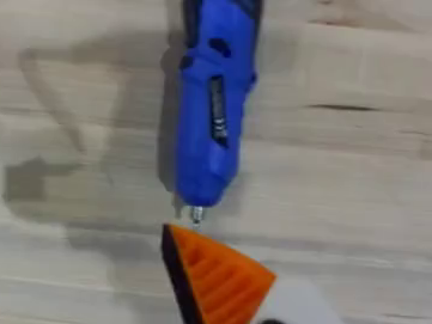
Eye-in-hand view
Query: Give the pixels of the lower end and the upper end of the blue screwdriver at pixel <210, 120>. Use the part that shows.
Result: <195, 227> and <227, 0>
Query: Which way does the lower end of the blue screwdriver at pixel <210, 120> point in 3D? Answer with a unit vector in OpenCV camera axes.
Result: x=-0.12, y=0.99, z=0.11
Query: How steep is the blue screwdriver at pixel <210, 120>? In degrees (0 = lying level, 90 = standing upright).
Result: 3°
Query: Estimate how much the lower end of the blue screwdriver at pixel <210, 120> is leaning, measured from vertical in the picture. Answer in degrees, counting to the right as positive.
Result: -8
